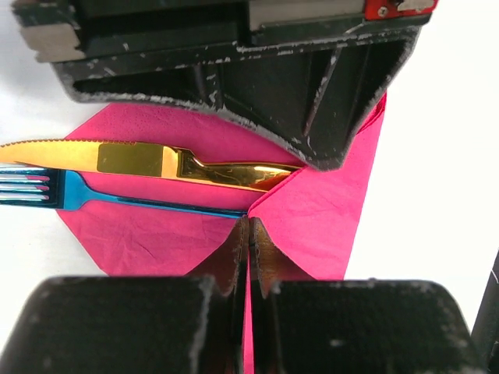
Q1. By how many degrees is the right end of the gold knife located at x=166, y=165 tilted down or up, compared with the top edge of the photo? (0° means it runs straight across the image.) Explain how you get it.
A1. Ends: right x=297, y=181; left x=0, y=144
Result: 7 degrees down

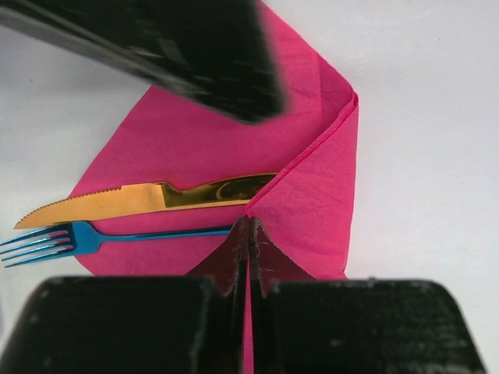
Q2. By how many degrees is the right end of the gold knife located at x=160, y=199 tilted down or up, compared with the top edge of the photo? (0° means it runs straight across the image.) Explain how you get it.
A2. Ends: right x=277, y=187; left x=13, y=215
Result: 6 degrees up

